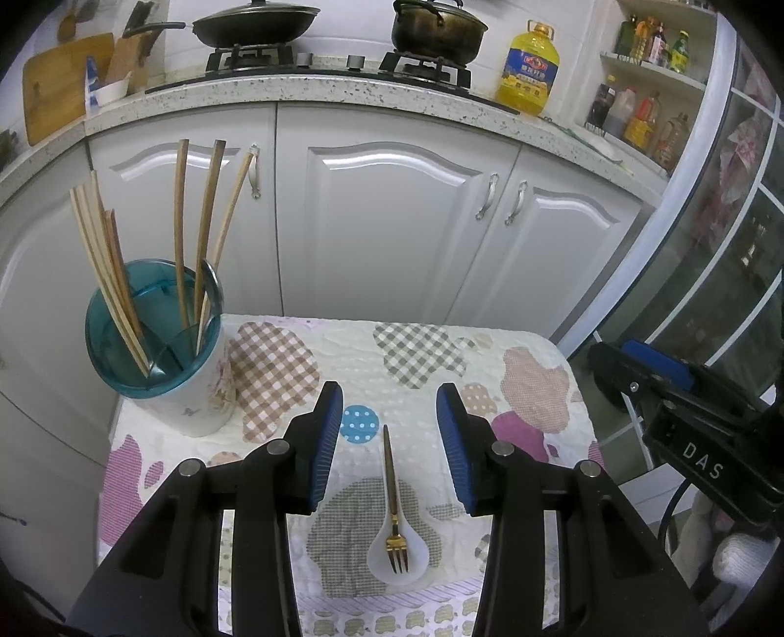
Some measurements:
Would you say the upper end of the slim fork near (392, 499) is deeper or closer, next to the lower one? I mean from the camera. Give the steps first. Ends: upper (385, 424); lower (400, 572)
Axis, lower to upper (right, down, forward): [-0.09, -0.73, 0.68]
Result: deeper
